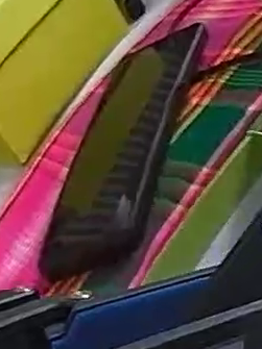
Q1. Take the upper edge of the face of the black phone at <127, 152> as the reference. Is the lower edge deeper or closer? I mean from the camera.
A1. closer

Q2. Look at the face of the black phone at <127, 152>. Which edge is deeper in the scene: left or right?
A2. left

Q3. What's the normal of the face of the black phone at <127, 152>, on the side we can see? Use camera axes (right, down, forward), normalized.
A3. [-0.64, -0.61, -0.46]

